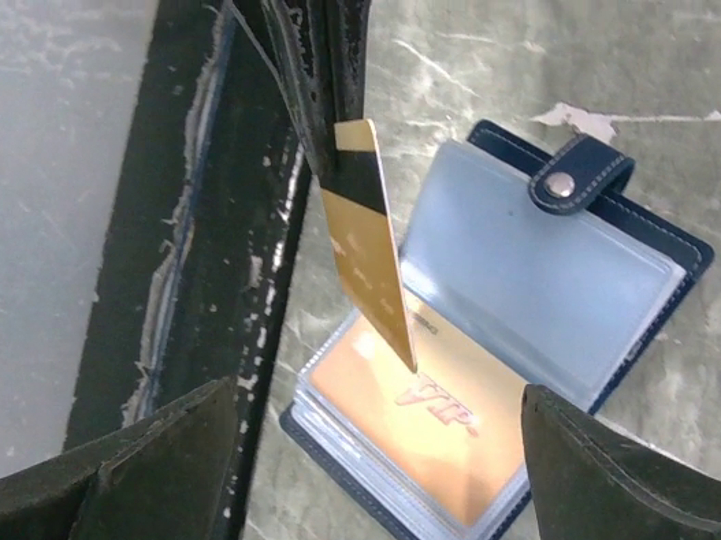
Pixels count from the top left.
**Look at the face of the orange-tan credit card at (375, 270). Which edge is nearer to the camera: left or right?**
The right edge

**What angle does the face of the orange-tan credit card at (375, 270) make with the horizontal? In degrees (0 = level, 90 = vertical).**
43 degrees

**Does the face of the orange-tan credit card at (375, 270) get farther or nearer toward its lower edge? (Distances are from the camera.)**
Farther

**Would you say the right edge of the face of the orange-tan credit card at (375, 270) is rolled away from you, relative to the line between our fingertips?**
No

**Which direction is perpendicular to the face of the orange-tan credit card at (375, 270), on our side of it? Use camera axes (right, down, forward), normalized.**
x=-0.72, y=0.39, z=-0.57

